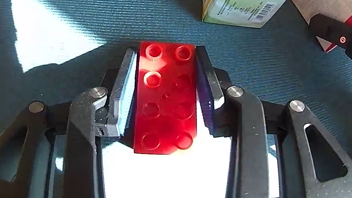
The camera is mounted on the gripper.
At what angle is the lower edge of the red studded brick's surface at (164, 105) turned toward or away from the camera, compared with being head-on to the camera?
5 degrees toward.

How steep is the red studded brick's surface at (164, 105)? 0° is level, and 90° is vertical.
4 degrees.

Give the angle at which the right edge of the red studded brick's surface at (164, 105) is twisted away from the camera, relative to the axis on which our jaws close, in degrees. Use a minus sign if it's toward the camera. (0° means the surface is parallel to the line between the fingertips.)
4

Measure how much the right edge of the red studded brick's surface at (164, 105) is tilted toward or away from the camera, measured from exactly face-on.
5 degrees away.

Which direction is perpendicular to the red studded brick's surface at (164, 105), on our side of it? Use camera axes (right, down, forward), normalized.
x=0.14, y=-0.12, z=-0.98

